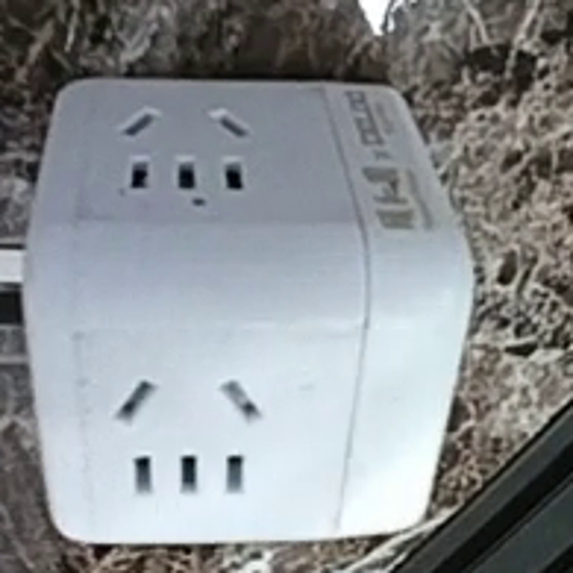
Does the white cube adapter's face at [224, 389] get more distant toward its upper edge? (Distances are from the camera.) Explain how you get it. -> Normal (right, down, forward): [0.12, 0.58, -0.81]
Result: No
